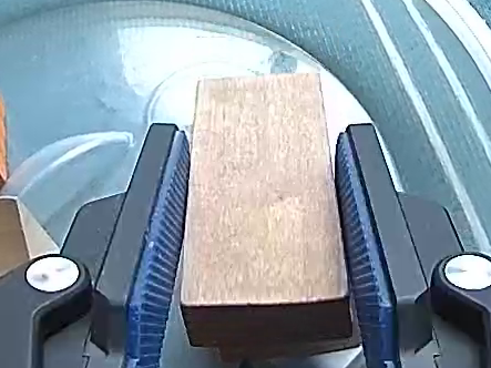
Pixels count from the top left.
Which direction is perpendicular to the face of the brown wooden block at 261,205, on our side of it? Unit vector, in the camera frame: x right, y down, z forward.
[-0.05, -0.44, -0.90]

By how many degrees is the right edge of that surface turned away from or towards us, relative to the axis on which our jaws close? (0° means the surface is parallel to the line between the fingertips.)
1 deg towards

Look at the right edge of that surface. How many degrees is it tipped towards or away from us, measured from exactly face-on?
2 deg towards

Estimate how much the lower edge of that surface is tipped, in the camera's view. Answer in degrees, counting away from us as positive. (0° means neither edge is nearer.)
-24

